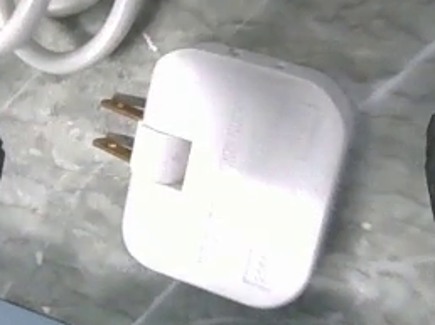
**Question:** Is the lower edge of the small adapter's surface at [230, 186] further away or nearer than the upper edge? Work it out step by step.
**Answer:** Normal (right, down, forward): x=-0.28, y=0.21, z=-0.94
Result: Further away

